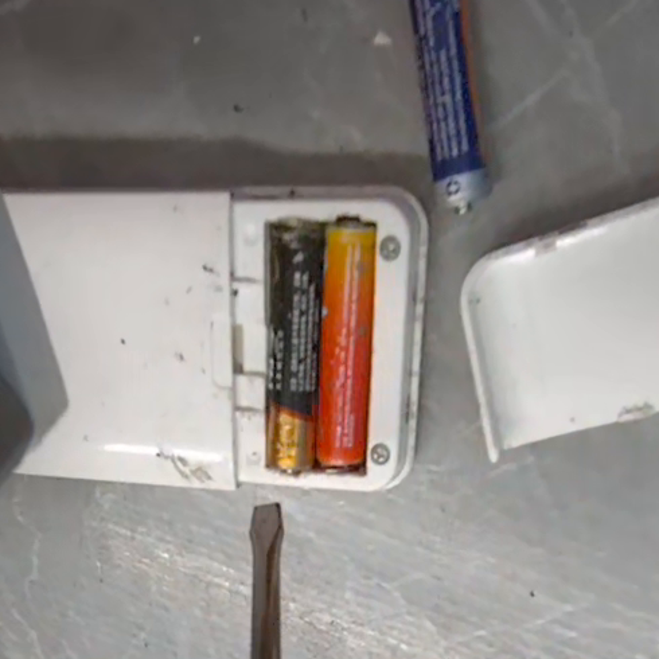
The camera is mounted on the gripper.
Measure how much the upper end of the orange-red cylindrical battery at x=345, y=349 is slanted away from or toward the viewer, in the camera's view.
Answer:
toward by 9 deg
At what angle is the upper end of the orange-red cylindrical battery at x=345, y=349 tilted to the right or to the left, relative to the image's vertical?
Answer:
right by 3 deg
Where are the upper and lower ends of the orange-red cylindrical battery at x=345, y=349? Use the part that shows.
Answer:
x=352, y=218 and x=339, y=470
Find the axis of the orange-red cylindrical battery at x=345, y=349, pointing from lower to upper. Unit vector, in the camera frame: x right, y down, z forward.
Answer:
[0.04, -0.99, -0.13]
